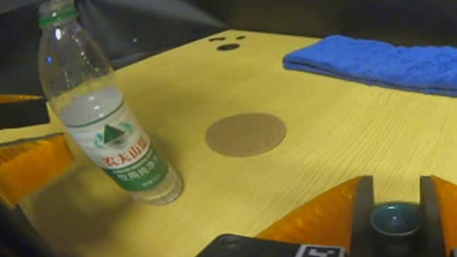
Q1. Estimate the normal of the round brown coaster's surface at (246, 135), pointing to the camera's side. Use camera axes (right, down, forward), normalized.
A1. (-0.24, -0.78, -0.57)

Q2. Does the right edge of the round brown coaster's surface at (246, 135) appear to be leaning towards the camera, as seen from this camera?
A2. Yep.

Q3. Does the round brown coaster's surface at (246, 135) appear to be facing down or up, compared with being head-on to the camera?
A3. Up.

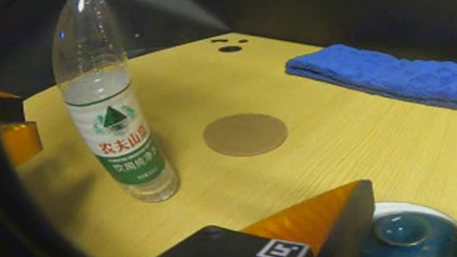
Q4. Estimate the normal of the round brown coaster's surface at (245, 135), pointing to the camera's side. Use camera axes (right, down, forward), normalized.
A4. (-0.16, -0.82, -0.55)

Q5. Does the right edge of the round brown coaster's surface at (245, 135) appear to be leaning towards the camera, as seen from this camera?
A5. Yep.

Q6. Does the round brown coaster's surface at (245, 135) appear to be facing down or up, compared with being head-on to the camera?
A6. Up.

